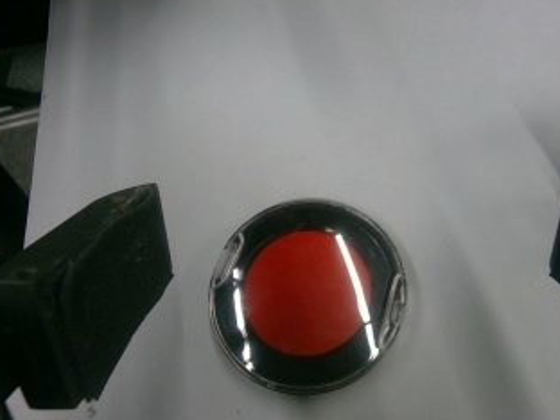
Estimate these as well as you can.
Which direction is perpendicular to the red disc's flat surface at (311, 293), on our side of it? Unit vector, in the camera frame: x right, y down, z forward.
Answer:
x=-0.17, y=-0.44, z=-0.88
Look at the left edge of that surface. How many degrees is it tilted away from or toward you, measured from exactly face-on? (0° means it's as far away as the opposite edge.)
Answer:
6° away
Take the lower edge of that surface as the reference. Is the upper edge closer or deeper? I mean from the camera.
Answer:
deeper
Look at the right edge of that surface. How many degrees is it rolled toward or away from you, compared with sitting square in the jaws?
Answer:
4° toward
